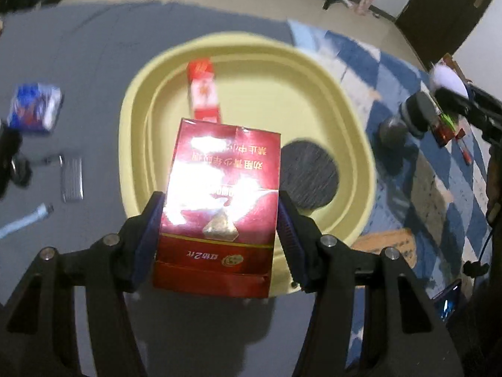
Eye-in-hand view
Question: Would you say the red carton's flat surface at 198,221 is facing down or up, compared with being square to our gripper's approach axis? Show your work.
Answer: Normal (right, down, forward): x=0.21, y=-0.19, z=-0.96
Fingers: x=-0.15, y=-0.45, z=0.88
Result: up

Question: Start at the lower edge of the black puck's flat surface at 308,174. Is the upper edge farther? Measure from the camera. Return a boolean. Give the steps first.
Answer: Normal (right, down, forward): x=0.24, y=-0.20, z=-0.95
Result: true

